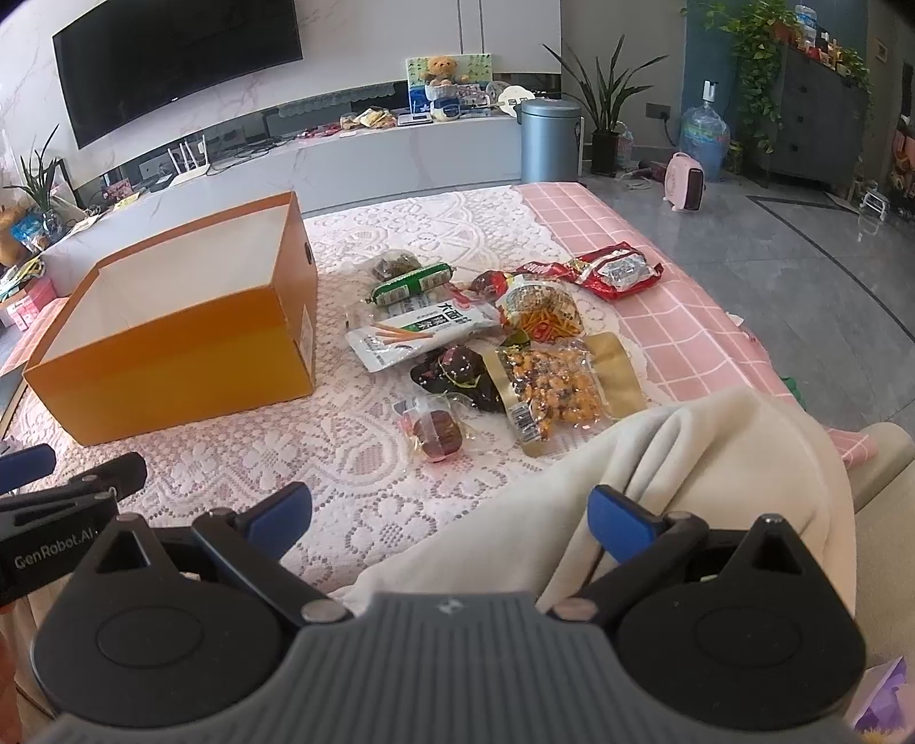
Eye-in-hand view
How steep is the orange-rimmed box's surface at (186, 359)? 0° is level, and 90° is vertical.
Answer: 90°
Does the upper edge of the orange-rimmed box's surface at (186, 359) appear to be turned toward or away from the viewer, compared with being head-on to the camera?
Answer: Toward
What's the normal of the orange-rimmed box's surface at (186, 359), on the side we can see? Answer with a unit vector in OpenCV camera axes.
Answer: (0.24, 0.67, -0.71)
